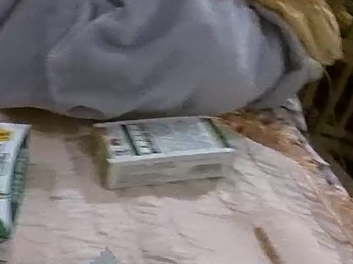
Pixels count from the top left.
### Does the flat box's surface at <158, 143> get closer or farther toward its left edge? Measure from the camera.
Closer

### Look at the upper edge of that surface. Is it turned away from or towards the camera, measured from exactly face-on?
Away

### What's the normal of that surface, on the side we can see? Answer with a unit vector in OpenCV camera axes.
(0.19, -0.78, -0.60)

